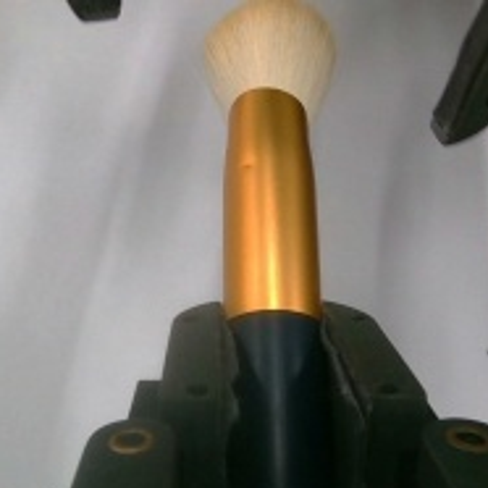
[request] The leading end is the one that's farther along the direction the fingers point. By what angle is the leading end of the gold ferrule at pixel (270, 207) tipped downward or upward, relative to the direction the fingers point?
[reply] upward by 52°
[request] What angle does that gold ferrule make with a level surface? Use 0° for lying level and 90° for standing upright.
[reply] 3°
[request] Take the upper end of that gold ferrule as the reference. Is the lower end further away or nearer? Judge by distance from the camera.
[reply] nearer
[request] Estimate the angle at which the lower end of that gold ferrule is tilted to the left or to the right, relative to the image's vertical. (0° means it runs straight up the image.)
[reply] to the right by 1°
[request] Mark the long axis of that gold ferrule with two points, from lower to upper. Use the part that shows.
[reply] (271, 317) and (268, 89)
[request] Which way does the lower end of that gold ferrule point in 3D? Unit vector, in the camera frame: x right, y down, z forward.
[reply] x=0.00, y=0.88, z=-0.47
